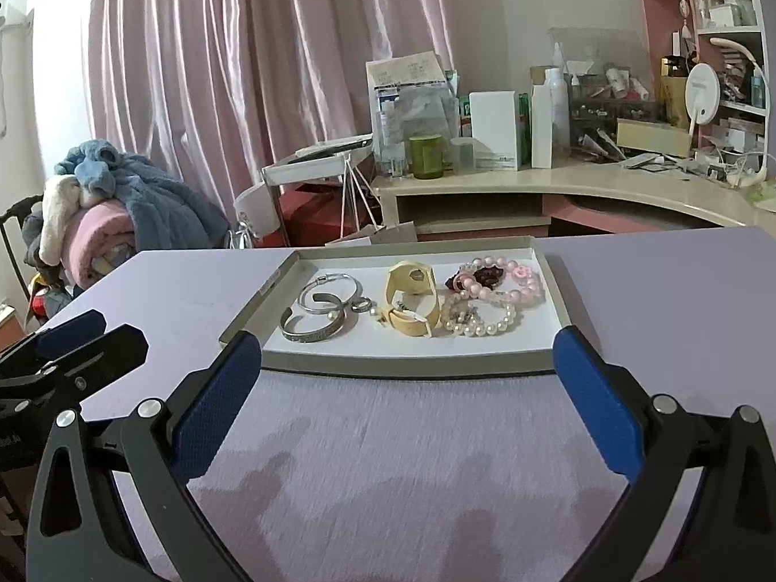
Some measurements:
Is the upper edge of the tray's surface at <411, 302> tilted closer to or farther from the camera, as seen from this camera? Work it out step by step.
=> Normal (right, down, forward): x=-0.16, y=-0.83, z=-0.54
Result: farther from the camera
